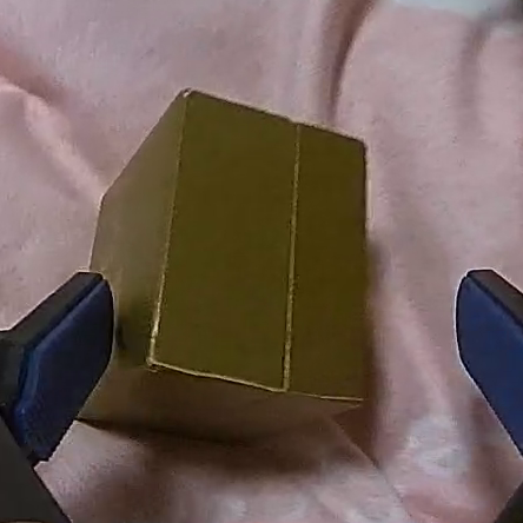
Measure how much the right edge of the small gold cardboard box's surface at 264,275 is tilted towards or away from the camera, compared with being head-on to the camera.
24 deg away from the camera
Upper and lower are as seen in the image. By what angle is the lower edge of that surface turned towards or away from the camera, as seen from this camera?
17 deg towards the camera
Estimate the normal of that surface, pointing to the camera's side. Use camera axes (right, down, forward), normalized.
x=0.38, y=-0.29, z=-0.88
